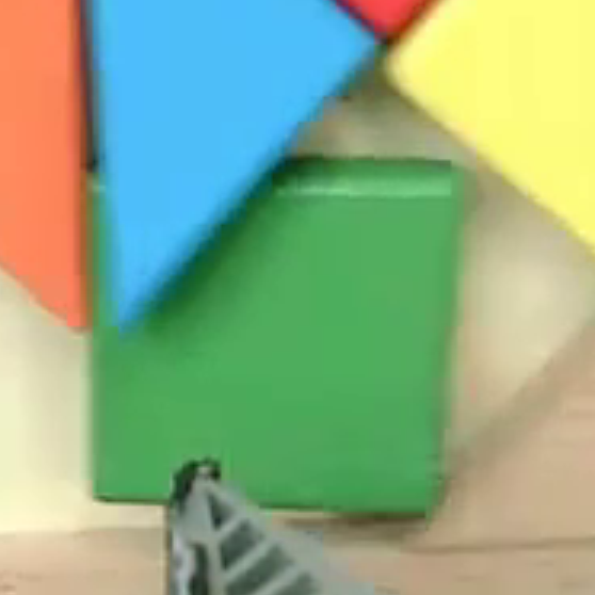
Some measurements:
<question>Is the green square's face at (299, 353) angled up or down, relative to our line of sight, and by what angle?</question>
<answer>22° down.</answer>
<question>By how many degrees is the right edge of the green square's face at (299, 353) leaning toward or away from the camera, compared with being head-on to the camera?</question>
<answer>6° away.</answer>
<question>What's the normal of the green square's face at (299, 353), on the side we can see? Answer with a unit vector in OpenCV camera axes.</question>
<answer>[0.10, 0.34, -0.93]</answer>
